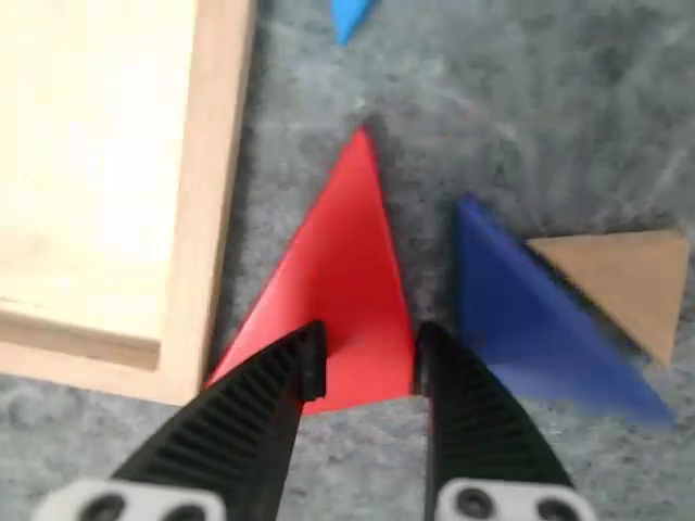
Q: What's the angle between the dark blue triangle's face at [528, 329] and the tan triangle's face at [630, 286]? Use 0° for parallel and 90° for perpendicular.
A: 44°.
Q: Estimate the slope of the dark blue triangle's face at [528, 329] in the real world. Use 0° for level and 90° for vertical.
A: 46°.
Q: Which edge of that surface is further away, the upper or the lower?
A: Lower.
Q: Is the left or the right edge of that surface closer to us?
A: Right.
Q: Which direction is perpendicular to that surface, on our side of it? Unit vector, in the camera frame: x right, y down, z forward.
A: [-0.74, 0.34, -0.58]
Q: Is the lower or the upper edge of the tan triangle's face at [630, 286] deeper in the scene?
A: Lower.
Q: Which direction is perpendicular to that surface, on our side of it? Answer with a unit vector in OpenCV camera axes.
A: [-0.09, 0.32, -0.94]
